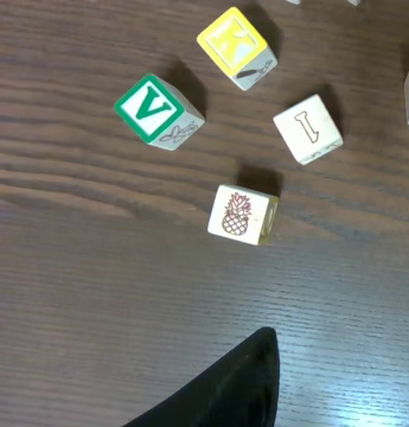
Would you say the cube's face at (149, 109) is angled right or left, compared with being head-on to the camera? left
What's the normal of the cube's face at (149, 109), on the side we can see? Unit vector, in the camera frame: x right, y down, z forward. (-0.36, 0.03, -0.93)
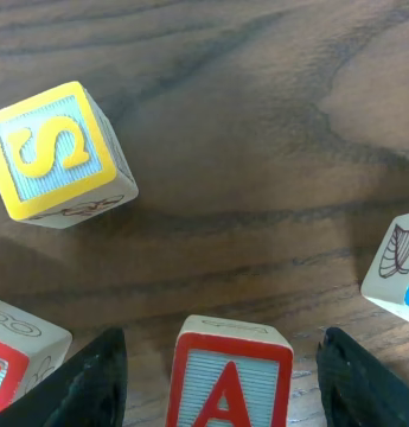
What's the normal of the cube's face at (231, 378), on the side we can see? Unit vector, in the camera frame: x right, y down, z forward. (-0.03, -0.13, -0.99)
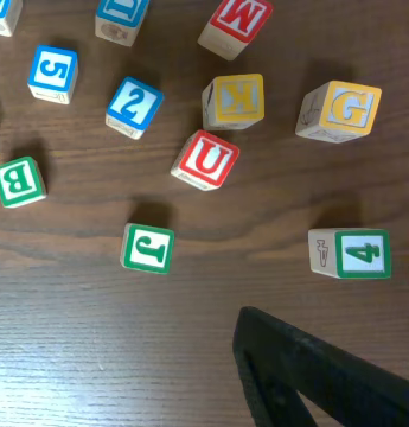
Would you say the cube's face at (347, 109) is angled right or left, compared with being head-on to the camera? right
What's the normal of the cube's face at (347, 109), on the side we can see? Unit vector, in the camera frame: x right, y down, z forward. (0.29, 0.02, -0.96)
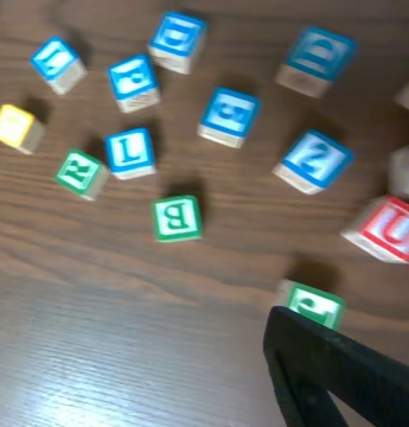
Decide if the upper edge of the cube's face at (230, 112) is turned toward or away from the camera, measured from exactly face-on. away from the camera
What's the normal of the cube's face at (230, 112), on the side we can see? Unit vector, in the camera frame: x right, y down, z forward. (0.01, -0.10, -0.99)
